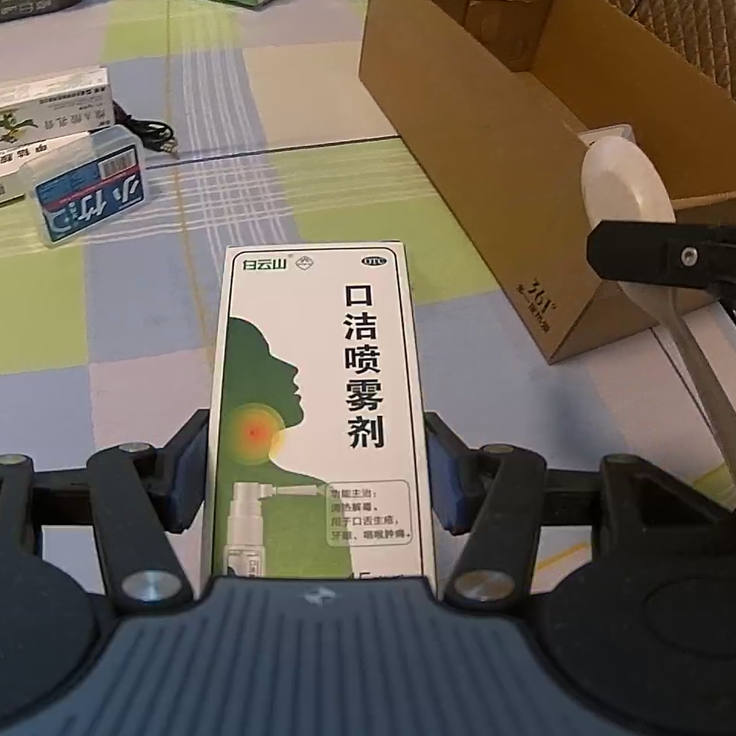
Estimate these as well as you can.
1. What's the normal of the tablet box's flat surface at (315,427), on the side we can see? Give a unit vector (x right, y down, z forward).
(0.02, -0.43, -0.90)
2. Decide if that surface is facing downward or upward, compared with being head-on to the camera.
up
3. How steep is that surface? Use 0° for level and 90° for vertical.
10 degrees
